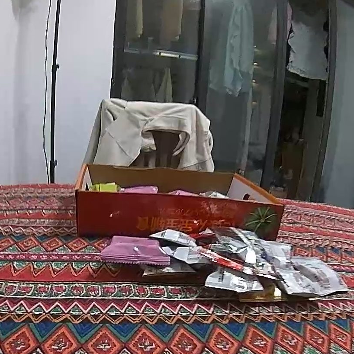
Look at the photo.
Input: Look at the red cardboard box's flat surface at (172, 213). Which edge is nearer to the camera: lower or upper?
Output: upper
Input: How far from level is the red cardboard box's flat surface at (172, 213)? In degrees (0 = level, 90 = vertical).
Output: 88°
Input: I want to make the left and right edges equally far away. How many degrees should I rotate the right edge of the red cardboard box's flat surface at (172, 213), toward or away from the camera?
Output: turn it 12° toward the camera
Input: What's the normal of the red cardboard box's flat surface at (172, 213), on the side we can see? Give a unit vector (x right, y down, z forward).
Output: (0.21, 0.26, -0.94)
